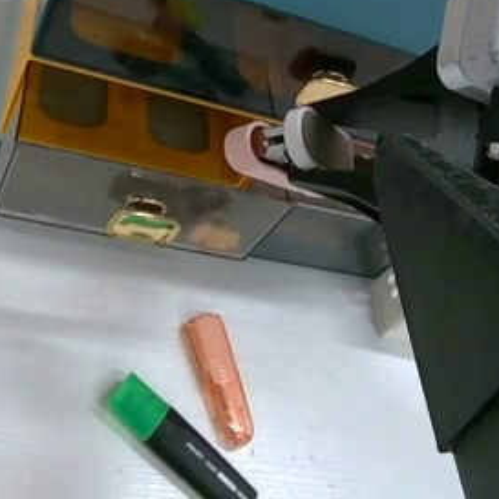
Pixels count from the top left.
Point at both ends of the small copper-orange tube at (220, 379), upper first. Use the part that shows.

(200, 315) and (241, 447)

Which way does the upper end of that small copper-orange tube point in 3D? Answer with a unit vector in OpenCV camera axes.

[-0.33, -0.89, 0.30]

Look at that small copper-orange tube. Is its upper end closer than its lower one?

No.

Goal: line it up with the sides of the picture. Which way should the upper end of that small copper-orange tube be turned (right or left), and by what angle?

Turn it 17° right.

